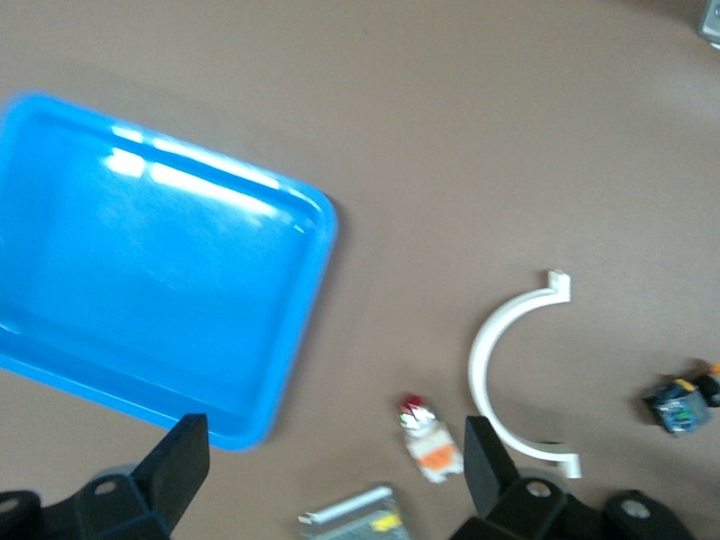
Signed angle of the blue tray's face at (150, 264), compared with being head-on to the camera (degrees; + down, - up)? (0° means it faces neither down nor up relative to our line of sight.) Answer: 3
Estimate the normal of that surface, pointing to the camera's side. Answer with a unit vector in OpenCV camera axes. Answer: (-0.04, 0.06, -1.00)
